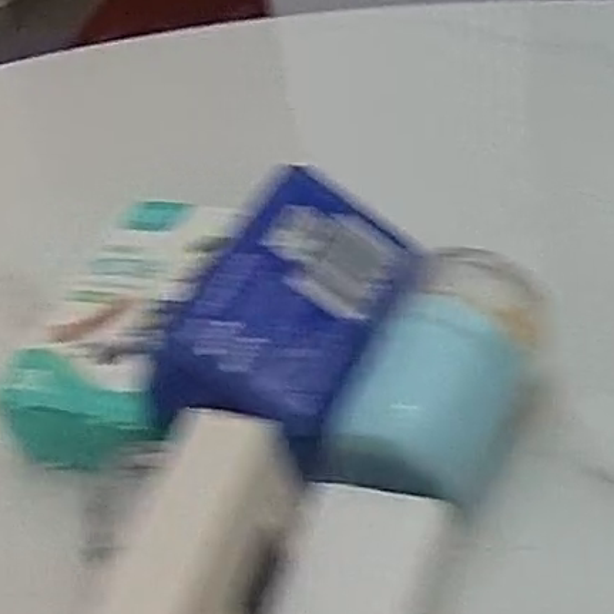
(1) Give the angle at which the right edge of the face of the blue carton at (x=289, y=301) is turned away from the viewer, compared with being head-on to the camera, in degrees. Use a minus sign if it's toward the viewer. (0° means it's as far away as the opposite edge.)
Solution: 17
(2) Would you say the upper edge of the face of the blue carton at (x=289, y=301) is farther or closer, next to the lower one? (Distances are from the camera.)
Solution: Farther
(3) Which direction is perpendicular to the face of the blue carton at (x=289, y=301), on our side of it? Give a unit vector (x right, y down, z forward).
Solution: [0.25, -0.56, -0.79]
